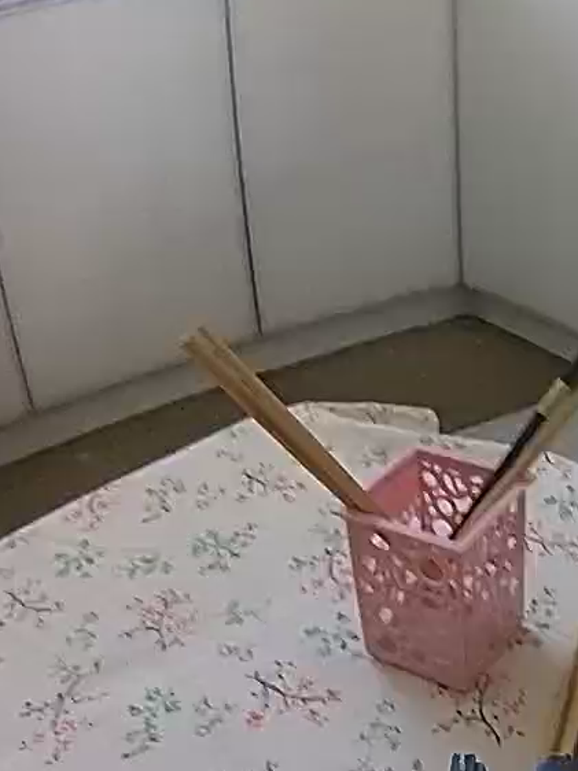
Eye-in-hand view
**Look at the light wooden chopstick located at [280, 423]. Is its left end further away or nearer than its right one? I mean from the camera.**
nearer

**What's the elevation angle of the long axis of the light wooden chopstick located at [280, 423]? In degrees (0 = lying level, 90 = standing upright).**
56°

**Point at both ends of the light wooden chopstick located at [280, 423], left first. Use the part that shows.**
[189, 332] and [373, 514]

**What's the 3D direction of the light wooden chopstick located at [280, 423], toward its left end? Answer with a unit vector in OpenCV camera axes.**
(-0.67, -0.68, -0.30)

